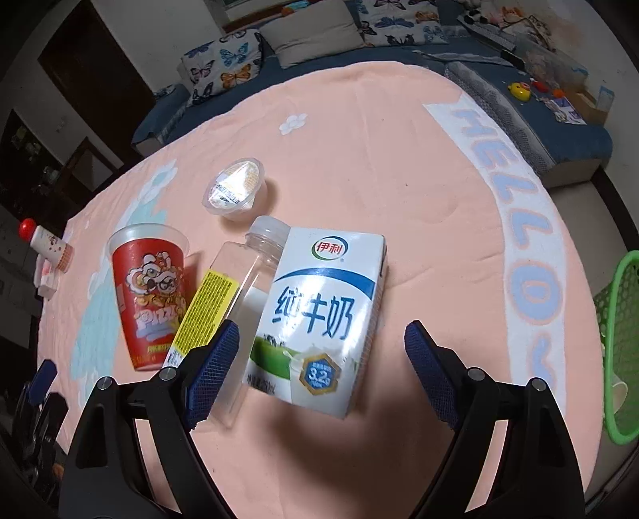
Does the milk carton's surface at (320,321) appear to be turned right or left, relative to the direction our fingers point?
Left
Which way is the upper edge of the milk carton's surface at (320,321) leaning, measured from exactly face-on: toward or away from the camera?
Away
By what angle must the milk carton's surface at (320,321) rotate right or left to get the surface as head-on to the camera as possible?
Turn it 15° right
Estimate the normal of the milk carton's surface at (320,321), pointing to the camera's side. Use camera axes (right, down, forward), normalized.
(-0.26, -0.40, -0.88)
